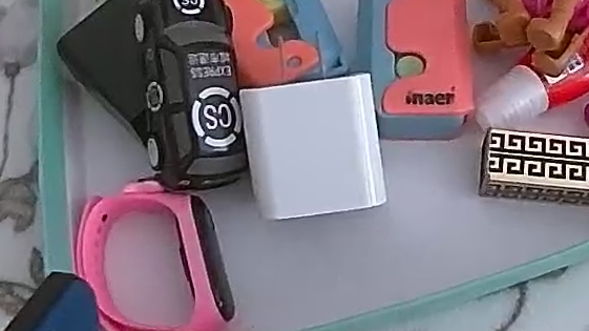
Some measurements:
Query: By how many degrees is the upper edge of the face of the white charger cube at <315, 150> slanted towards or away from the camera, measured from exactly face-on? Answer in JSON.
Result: {"direction": "towards", "degrees": 6}
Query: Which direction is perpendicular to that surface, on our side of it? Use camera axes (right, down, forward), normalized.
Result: x=-0.02, y=0.13, z=-0.99
